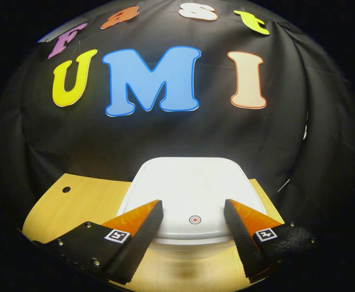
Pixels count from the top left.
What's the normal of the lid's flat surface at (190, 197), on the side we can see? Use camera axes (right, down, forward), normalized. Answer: [-0.03, -0.90, -0.44]
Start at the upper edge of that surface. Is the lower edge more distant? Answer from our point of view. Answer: No
